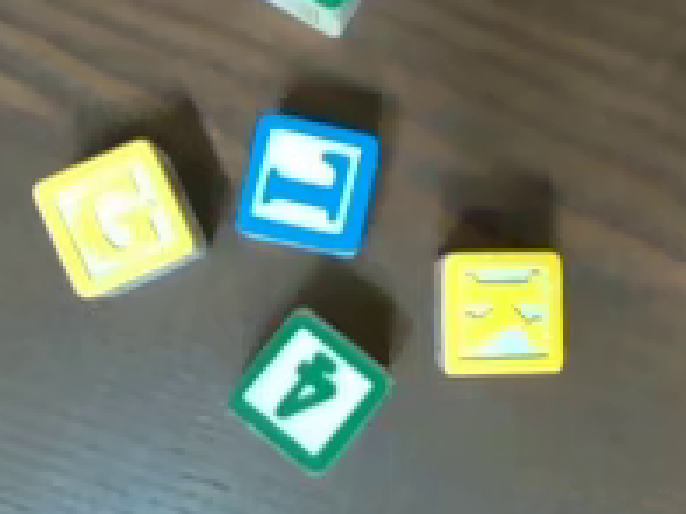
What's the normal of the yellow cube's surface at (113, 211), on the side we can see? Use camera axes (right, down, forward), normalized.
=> x=-0.03, y=-0.01, z=-1.00
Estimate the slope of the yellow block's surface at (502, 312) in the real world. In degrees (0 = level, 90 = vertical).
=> 2°
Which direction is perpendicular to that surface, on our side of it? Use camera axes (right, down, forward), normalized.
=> x=-0.03, y=-0.01, z=-1.00
